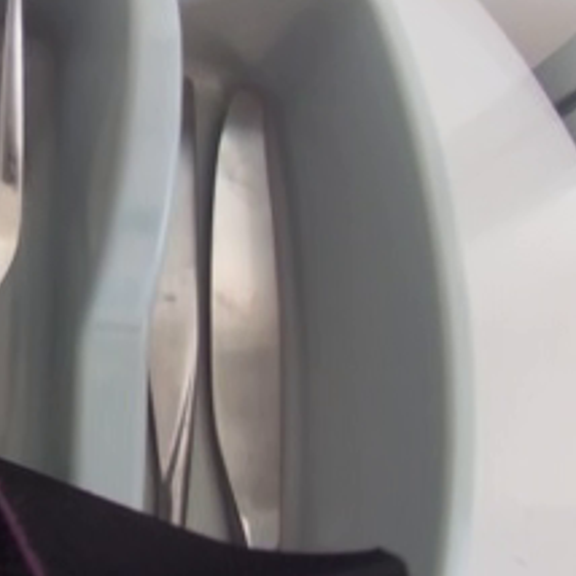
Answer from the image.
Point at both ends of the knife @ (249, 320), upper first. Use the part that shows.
(230, 93) and (241, 547)
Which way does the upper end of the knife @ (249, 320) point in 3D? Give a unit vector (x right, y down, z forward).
[-0.06, -0.95, 0.31]
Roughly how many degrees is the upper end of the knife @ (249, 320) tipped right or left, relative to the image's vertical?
1° left.
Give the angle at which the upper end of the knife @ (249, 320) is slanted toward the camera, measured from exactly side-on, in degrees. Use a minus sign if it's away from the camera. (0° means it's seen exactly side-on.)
-17
